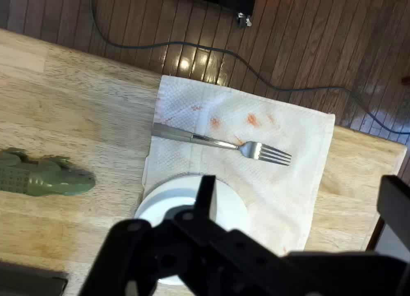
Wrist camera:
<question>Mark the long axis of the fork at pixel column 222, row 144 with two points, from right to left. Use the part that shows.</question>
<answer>column 291, row 158 and column 152, row 129</answer>
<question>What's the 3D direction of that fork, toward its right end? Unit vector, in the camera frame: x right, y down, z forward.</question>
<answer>[0.98, 0.20, 0.08]</answer>
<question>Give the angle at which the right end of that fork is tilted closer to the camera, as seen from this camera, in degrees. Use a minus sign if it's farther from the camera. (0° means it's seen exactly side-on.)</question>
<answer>-8</answer>
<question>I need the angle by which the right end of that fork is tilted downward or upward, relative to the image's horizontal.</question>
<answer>Down by 12°.</answer>
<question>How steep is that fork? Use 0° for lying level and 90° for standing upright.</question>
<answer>2°.</answer>
